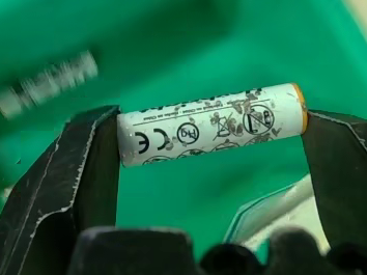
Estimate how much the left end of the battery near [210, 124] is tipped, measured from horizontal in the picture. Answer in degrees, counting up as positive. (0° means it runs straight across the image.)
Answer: -12
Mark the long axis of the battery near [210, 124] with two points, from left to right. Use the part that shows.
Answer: [118, 144] and [305, 104]
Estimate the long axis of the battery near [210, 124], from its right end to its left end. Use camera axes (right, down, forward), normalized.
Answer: [-0.98, 0.21, -0.04]
